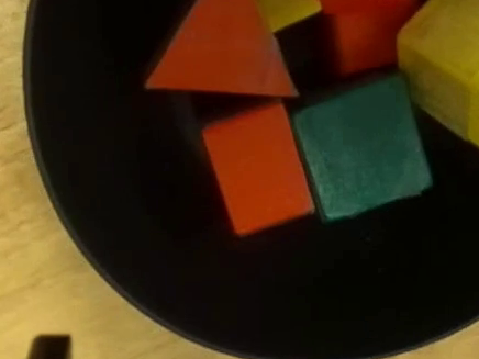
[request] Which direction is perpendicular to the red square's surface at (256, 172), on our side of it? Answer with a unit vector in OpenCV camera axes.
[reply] x=0.11, y=0.17, z=-0.98
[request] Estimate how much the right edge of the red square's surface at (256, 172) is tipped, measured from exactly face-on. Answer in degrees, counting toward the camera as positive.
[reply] -8
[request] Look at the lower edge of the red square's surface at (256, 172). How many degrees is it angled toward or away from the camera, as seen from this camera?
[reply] 10 degrees away
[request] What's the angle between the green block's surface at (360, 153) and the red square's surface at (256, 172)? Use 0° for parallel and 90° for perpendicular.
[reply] 5 degrees
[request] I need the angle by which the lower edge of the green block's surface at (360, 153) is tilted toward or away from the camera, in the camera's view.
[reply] 10 degrees away
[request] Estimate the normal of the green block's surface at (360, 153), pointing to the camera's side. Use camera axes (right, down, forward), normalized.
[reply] x=0.03, y=0.20, z=-0.98
